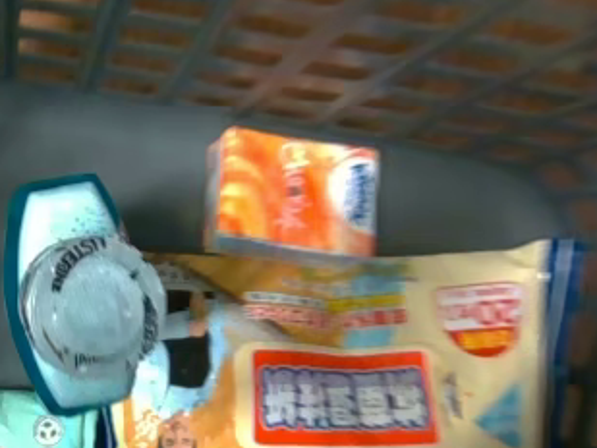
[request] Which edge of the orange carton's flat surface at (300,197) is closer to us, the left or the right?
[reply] The left edge.
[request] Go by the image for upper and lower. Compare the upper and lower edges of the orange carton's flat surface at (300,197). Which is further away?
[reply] The upper edge.
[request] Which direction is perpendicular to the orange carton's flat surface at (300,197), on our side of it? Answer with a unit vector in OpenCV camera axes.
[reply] x=0.43, y=-0.25, z=-0.87
